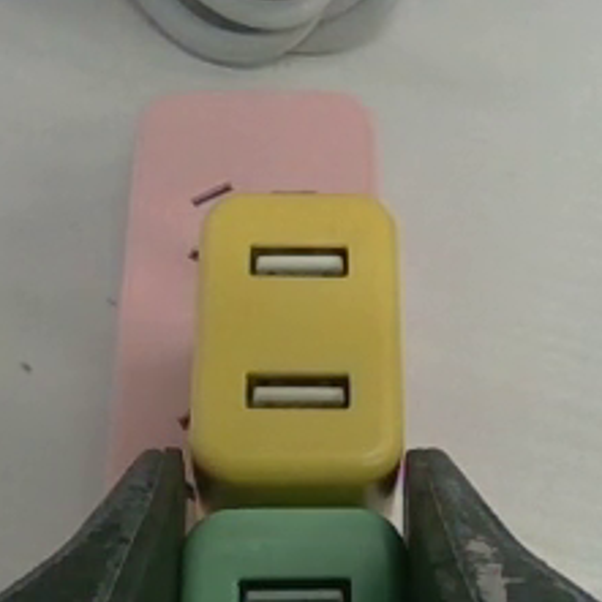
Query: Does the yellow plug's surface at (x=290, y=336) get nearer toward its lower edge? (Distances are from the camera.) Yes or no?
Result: Yes
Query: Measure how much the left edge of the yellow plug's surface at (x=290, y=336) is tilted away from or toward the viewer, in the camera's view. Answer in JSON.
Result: {"direction": "away", "degrees": 1}
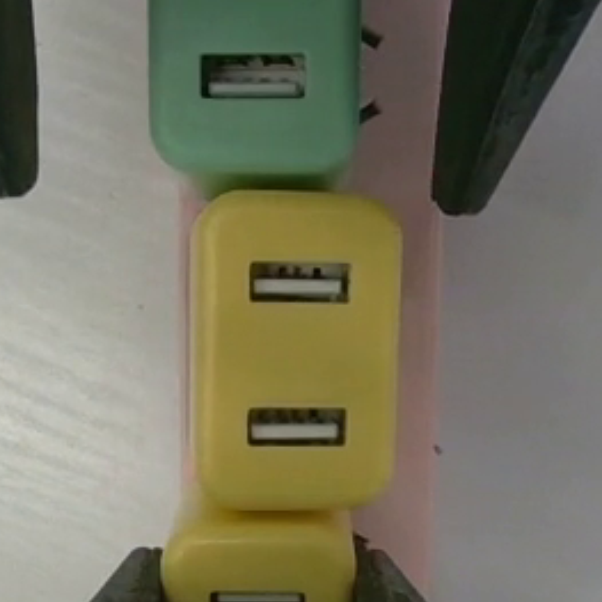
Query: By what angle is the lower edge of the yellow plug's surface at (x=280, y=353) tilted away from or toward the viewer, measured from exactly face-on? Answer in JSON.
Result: {"direction": "away", "degrees": 4}
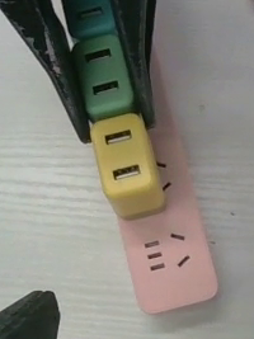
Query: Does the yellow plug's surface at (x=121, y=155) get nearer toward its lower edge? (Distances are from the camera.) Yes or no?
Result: Yes
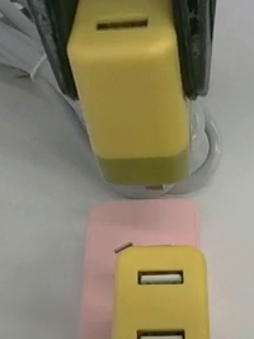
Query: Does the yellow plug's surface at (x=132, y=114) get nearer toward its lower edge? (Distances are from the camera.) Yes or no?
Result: No
